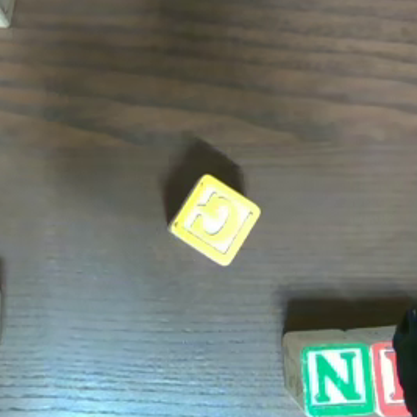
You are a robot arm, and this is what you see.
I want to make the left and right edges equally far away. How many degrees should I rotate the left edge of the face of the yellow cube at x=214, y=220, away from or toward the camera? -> turn it away from the camera by 8°
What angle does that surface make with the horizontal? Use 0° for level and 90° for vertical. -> 0°
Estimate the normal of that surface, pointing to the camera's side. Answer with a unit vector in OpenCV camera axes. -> (0.13, -0.04, -0.99)
